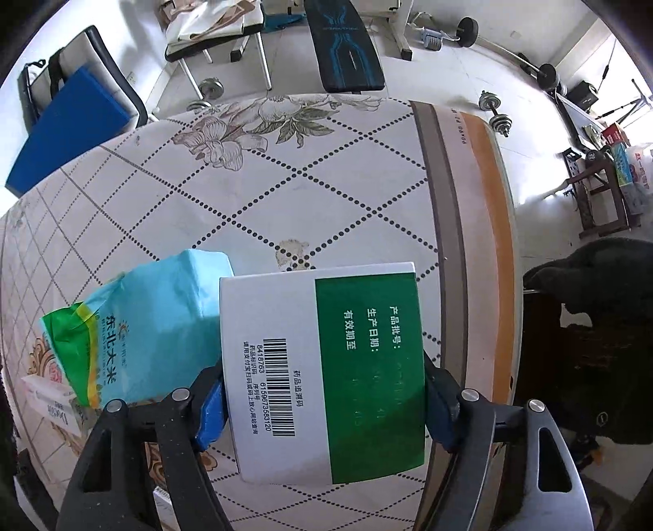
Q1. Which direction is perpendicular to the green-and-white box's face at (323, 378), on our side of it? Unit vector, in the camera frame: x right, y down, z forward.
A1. [0.01, -0.25, -0.97]

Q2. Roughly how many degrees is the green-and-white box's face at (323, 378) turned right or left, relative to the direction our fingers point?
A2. 1° left

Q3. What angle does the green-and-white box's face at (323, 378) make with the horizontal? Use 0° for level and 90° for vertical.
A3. 7°

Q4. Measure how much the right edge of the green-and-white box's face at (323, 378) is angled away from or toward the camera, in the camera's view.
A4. 0°

